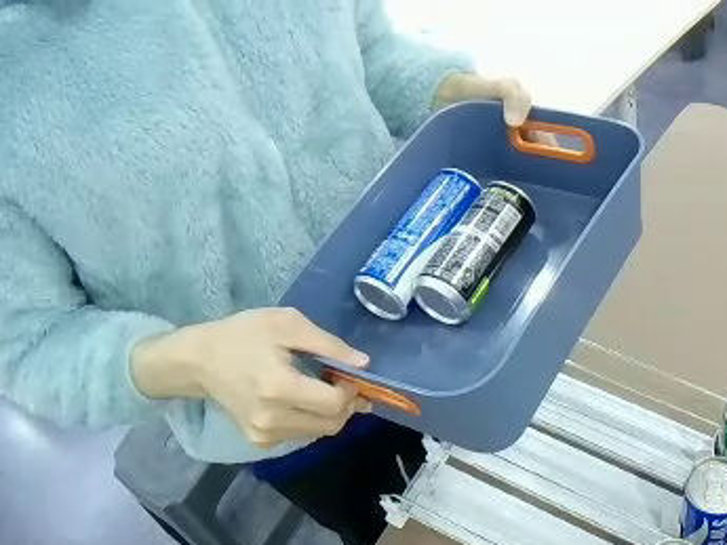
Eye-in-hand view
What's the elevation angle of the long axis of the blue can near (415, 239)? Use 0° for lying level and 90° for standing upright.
3 deg

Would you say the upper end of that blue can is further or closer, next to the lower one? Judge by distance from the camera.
further

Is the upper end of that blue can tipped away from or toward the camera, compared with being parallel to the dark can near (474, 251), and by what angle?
2 deg toward the camera

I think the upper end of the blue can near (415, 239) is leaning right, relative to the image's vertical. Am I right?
yes

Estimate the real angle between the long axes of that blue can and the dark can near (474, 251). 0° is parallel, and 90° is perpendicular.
2 deg

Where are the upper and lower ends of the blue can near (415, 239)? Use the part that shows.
(465, 171) and (366, 309)

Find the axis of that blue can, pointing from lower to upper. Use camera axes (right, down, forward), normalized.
(0.52, -0.75, 0.40)

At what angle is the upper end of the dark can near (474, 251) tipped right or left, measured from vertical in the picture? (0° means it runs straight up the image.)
35 deg right

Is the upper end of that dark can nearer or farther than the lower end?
farther

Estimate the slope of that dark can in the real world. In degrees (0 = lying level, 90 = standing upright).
1 deg

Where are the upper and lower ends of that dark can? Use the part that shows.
(519, 189) and (430, 315)

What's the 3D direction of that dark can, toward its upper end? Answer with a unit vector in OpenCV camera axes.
(0.54, -0.73, 0.43)

